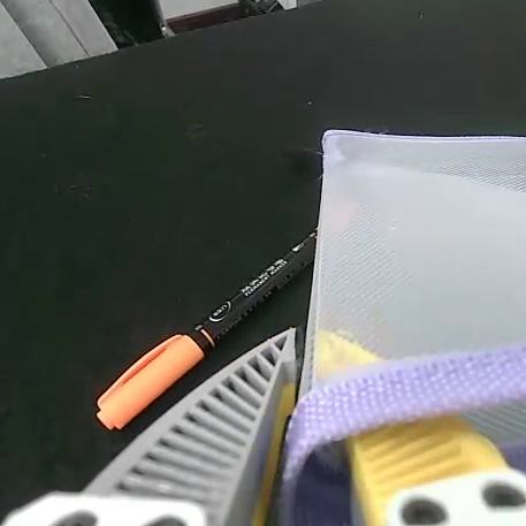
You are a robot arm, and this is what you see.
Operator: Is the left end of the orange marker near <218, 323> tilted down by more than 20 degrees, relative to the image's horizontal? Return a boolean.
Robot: True
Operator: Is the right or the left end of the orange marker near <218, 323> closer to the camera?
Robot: The left end
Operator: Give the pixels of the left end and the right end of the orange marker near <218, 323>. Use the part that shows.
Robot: <98, 419> and <321, 240>
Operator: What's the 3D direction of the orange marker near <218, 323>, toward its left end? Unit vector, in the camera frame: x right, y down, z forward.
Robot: (-0.72, 0.56, -0.42)
